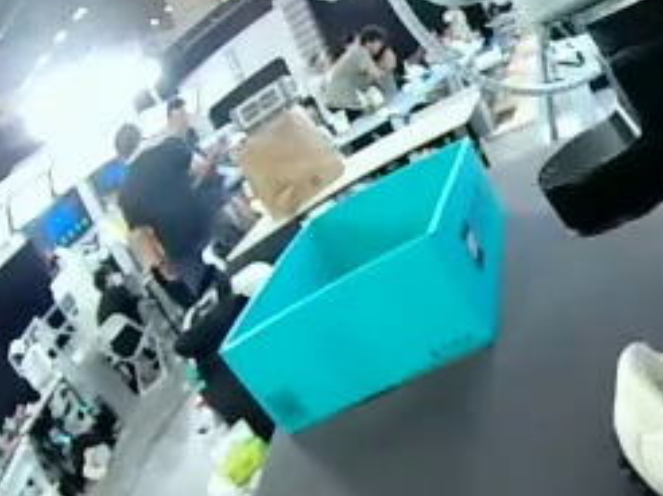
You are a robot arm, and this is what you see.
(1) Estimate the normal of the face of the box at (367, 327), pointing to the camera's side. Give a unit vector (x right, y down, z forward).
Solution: (-0.25, 0.44, -0.86)
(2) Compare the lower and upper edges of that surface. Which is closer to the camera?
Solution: The upper edge.
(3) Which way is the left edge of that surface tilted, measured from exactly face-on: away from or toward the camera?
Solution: Away from the camera.
